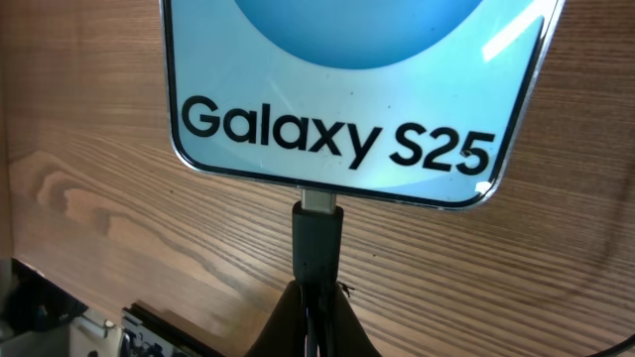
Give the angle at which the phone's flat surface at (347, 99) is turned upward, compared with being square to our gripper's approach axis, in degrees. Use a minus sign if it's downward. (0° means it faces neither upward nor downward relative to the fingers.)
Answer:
5
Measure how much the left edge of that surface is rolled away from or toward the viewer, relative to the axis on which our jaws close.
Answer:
Away from the viewer by 9 deg
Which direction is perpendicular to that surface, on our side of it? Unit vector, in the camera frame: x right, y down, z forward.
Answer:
x=-0.15, y=0.33, z=-0.93
